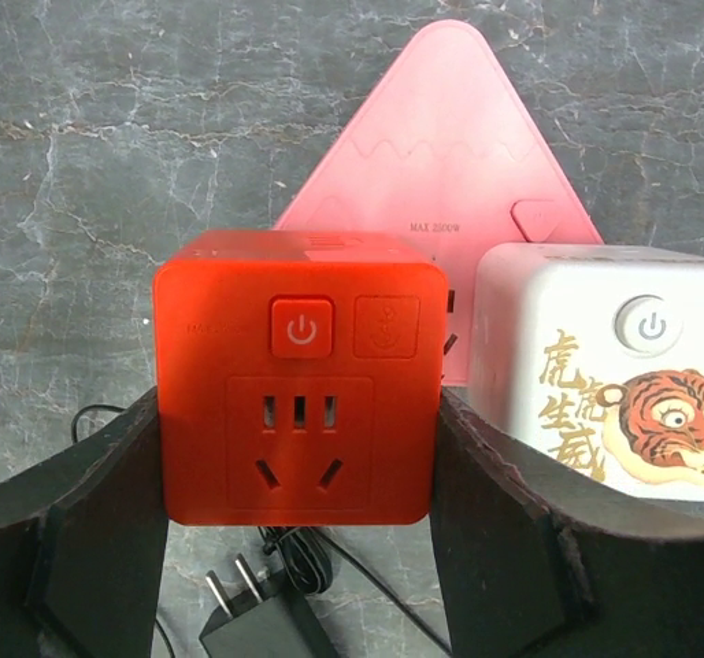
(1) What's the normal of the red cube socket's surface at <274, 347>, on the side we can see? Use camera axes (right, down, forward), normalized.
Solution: (0.10, 0.21, -0.97)
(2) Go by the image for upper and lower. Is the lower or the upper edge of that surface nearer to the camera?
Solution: Upper
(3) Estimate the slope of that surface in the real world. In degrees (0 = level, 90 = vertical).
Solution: 15 degrees
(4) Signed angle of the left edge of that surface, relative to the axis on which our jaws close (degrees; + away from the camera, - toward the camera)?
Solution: -2
